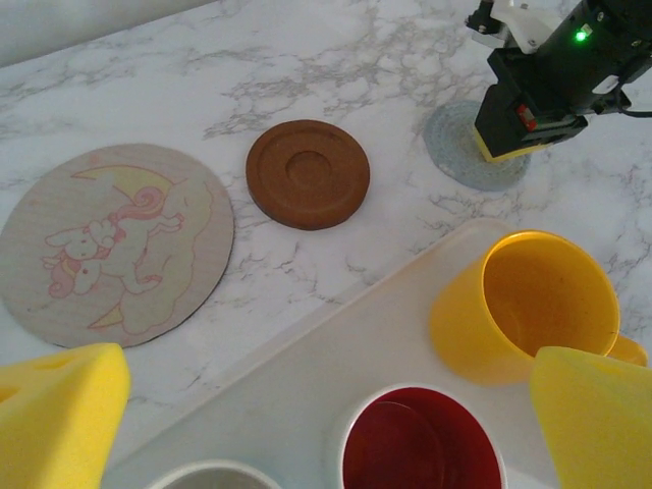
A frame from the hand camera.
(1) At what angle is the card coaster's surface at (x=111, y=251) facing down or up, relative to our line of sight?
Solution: 26 degrees up
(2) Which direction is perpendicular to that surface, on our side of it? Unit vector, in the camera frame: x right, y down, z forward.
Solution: [0.09, -0.42, -0.90]
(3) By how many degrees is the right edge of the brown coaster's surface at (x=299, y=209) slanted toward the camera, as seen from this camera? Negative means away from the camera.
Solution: -3
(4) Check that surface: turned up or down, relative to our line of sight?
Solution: up
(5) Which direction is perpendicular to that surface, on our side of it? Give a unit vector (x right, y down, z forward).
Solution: [0.10, -0.40, -0.91]
